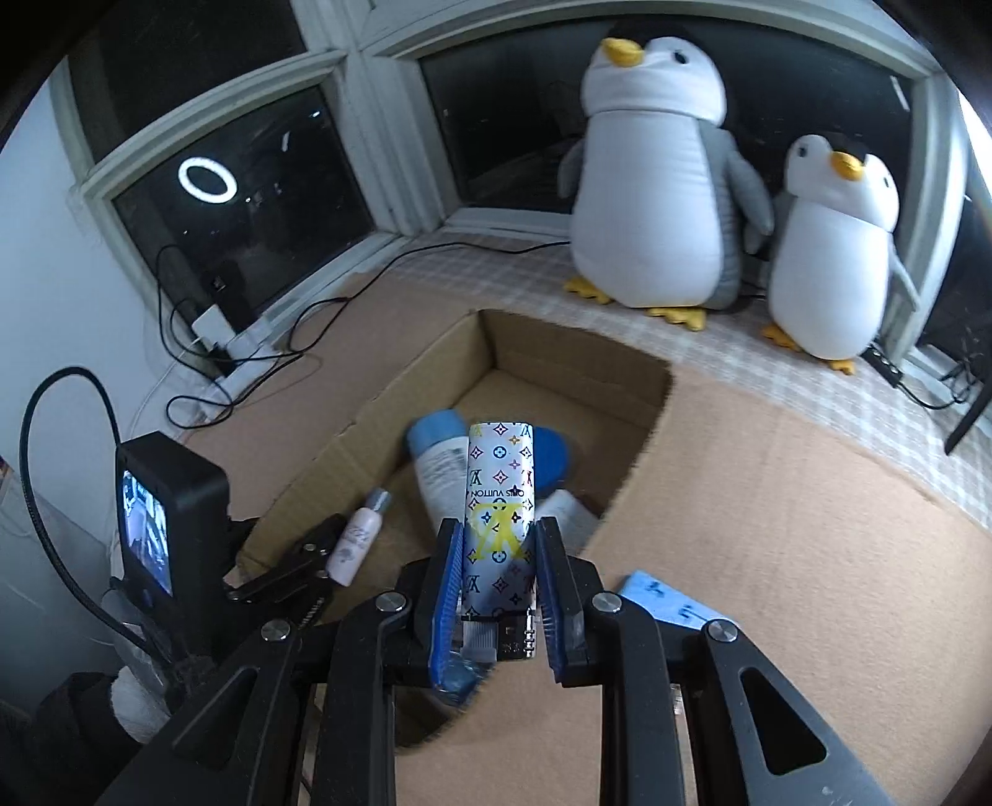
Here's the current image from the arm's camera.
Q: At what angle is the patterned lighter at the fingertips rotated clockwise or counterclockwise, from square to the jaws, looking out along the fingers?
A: CW by 2°
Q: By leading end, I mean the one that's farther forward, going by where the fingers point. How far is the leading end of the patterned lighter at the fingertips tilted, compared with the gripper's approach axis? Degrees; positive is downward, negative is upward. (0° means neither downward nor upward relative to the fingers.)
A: -52
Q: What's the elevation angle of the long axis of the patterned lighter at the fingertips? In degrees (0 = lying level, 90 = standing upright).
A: 14°
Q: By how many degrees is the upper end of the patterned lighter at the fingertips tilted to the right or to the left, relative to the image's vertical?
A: right by 2°
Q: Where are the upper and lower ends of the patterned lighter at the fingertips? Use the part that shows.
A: <501, 422> and <495, 662>
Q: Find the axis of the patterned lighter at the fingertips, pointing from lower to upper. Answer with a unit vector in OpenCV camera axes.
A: x=0.03, y=-0.89, z=0.46
